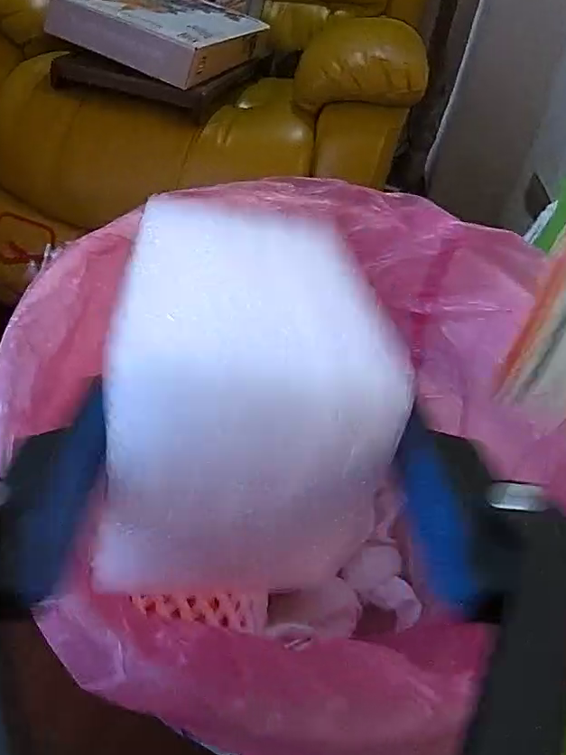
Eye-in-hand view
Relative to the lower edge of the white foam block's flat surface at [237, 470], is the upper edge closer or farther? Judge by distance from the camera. Closer
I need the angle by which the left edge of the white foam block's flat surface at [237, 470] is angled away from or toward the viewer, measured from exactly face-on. Toward by 4°
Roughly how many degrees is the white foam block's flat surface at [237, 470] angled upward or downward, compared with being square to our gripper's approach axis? Down by 7°
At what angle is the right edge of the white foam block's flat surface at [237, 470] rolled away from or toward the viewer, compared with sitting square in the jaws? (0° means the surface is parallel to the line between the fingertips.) Away by 4°
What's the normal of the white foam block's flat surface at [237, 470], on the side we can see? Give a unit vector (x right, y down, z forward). x=0.12, y=0.57, z=-0.81
